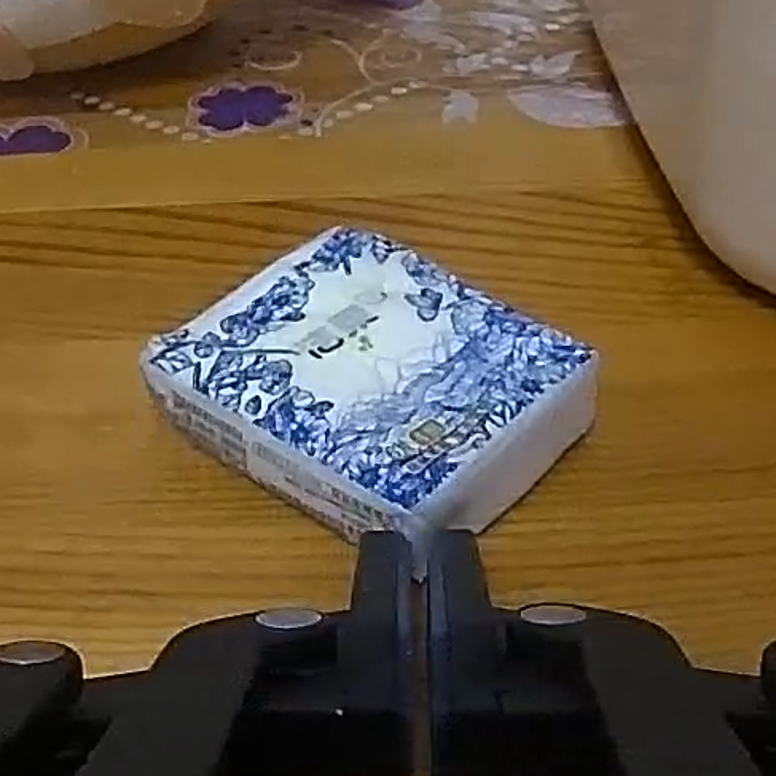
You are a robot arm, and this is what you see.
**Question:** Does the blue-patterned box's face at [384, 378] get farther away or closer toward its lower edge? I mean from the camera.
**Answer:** closer

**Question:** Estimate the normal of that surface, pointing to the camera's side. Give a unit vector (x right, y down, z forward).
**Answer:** x=-0.10, y=-0.67, z=-0.73

